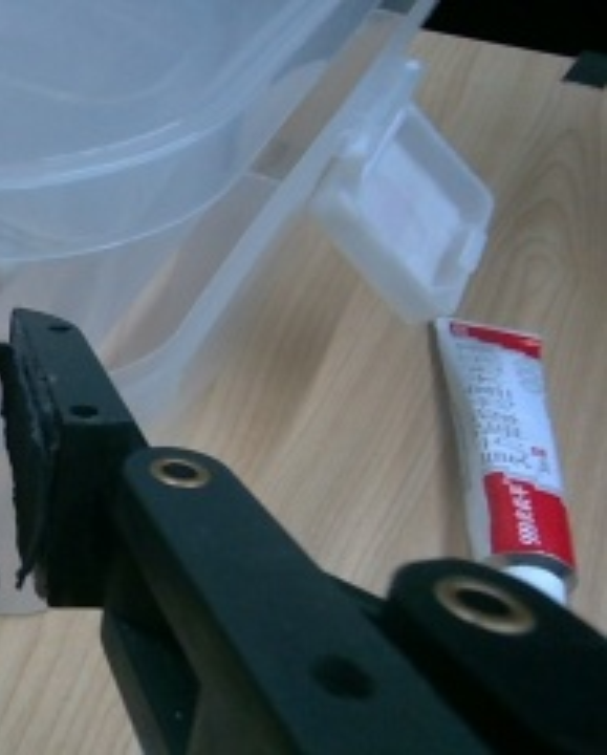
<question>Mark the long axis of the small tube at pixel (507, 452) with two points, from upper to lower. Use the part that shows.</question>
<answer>(490, 311) and (526, 600)</answer>
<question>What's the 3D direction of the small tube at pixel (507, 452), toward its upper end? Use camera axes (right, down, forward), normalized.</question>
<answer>x=0.10, y=-0.61, z=0.79</answer>
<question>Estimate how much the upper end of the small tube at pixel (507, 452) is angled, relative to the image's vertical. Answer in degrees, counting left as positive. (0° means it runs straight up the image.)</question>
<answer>7</answer>
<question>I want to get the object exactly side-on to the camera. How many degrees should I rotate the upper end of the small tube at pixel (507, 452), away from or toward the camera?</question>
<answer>Turn it toward the camera by 49°.</answer>
